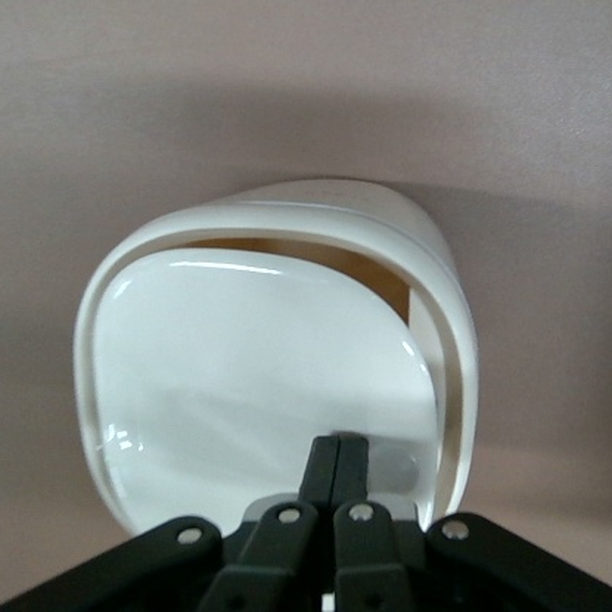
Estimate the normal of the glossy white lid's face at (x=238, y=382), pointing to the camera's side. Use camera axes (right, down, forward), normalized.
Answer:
[-0.20, 0.33, -0.92]
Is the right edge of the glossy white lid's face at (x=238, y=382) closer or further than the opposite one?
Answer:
closer
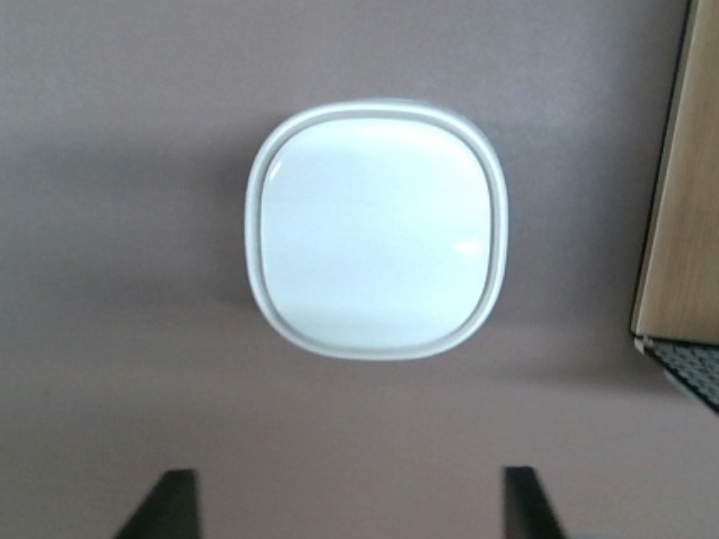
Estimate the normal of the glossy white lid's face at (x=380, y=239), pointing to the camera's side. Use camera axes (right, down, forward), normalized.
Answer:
[-0.02, 0.17, -0.98]
